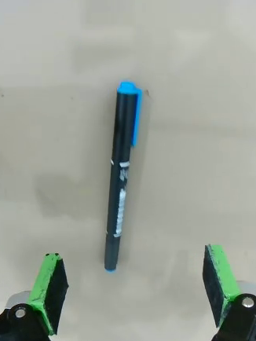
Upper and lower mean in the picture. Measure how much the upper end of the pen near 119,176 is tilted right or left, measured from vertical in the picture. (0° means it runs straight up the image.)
6 degrees right.
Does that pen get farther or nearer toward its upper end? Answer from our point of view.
Nearer.
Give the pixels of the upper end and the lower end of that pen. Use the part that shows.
130,82 and 109,271
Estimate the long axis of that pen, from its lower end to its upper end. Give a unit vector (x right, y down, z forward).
x=0.12, y=-0.91, z=-0.39
